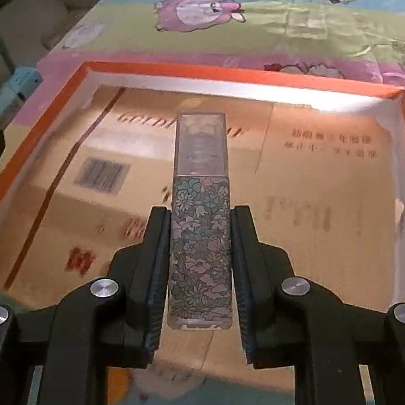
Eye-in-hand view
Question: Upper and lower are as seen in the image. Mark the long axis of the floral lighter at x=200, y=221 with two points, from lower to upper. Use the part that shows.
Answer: x=202, y=330 and x=198, y=112

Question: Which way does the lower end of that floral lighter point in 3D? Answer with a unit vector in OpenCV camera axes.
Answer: x=0.02, y=0.89, z=-0.45

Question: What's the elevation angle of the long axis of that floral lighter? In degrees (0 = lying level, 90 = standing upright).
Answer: 6°

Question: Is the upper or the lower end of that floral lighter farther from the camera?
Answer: upper

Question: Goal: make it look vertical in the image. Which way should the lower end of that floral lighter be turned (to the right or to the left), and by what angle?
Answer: turn it left by 1°

